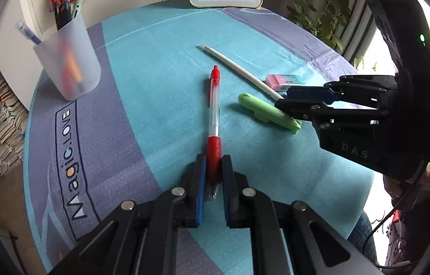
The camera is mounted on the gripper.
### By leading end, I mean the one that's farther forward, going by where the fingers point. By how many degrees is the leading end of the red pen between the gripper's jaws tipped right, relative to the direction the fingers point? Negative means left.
0

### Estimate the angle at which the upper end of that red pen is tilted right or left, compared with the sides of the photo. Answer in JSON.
{"direction": "none", "degrees": 0}

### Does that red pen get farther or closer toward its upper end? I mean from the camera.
Farther.

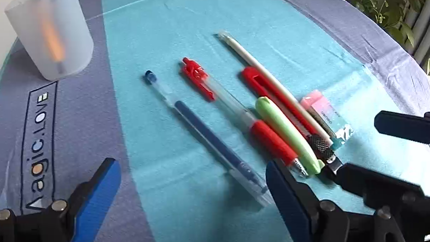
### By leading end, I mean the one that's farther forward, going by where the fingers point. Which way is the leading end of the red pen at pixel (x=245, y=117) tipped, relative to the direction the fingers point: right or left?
Left.

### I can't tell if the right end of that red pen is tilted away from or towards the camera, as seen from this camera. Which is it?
Towards.

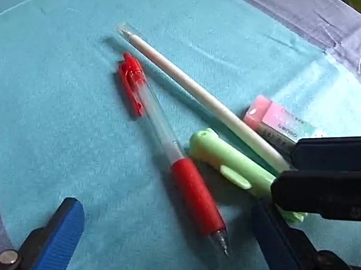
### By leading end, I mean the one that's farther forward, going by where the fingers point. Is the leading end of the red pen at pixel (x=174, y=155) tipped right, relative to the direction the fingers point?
No.

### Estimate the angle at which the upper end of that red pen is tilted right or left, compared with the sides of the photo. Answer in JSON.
{"direction": "left", "degrees": 28}

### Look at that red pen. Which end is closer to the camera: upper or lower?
The lower end.

